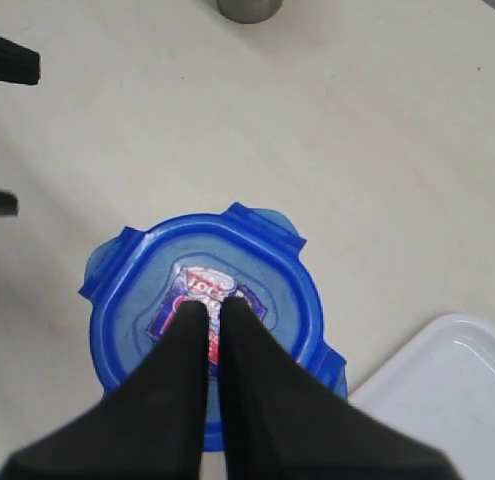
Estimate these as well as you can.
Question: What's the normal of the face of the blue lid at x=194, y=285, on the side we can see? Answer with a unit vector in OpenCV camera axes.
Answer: [0.03, -0.32, -0.95]

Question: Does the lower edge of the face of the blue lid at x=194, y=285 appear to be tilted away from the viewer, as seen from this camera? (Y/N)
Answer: N

